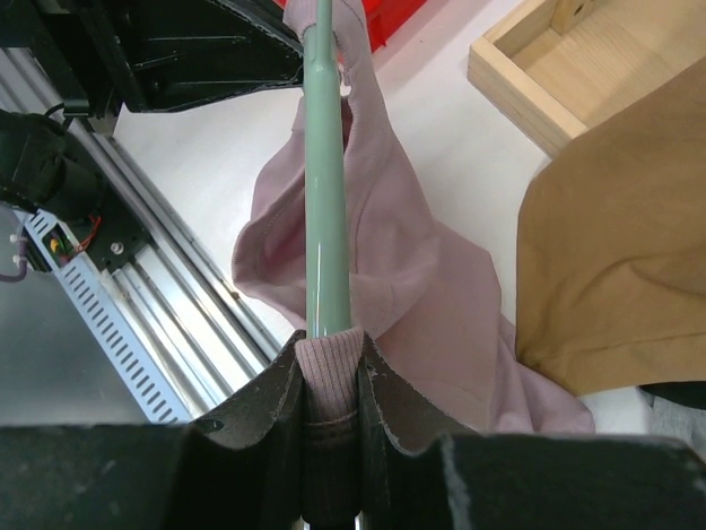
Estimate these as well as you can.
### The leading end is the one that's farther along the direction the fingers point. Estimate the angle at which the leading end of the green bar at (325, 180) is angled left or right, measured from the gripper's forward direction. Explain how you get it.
Ends: upper (319, 0); lower (330, 336)
Axis, lower to upper (right, down, forward): [-0.05, -0.92, 0.39]
Fingers: [-0.02, -0.75, 0.66]
Result: left by 3°

